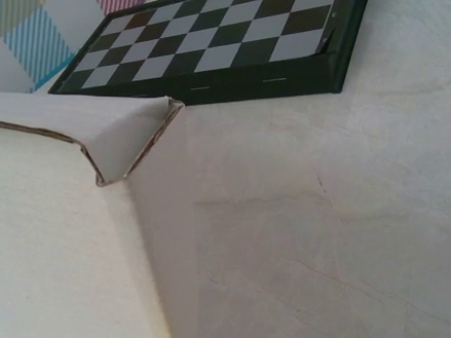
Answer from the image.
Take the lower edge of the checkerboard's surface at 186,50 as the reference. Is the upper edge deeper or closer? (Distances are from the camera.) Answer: deeper
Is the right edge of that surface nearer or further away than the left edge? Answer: nearer
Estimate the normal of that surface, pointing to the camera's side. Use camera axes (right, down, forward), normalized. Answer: [-0.31, -0.69, -0.66]
